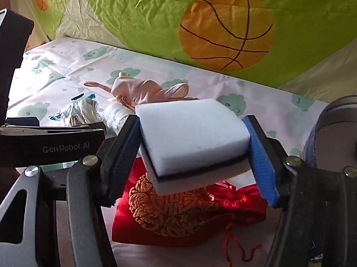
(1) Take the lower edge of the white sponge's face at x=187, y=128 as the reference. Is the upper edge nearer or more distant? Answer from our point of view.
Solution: more distant
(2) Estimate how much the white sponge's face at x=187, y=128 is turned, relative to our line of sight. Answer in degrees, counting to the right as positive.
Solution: 4
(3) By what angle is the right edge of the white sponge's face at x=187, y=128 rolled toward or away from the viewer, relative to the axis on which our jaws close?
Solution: away from the viewer by 3°
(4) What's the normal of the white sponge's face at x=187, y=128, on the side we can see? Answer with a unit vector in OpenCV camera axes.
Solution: [0.02, -0.75, -0.67]
